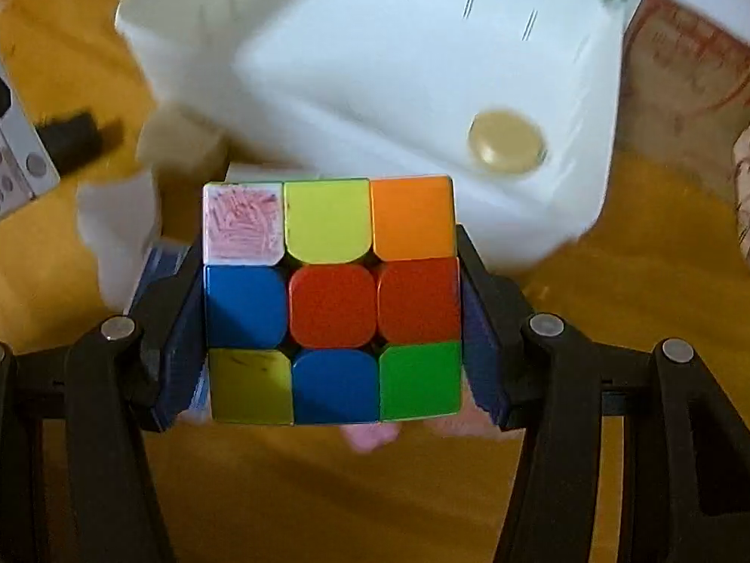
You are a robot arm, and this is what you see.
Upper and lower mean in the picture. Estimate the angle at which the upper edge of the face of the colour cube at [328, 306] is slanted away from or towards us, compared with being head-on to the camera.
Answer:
Towards us by 5°.
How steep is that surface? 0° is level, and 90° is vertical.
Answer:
22°.
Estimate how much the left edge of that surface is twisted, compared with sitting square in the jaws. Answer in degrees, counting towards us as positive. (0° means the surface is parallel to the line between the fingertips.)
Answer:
-1
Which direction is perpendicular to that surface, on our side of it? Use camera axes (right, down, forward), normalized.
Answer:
(0.07, 0.04, -1.00)
